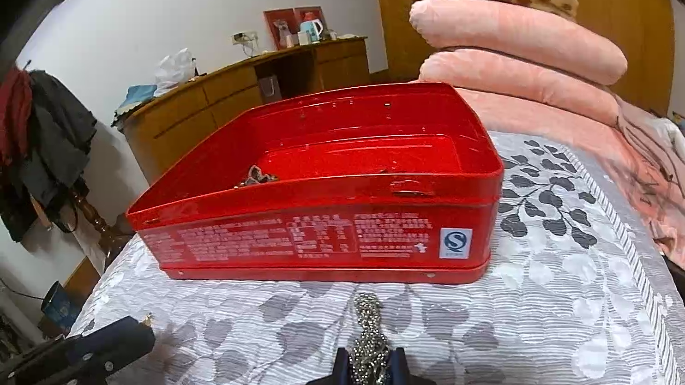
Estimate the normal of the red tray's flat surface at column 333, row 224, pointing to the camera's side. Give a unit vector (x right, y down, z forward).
x=-0.20, y=0.52, z=-0.83
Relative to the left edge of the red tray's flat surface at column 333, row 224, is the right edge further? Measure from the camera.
No.
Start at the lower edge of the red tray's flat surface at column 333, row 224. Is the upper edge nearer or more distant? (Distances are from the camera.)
Nearer.
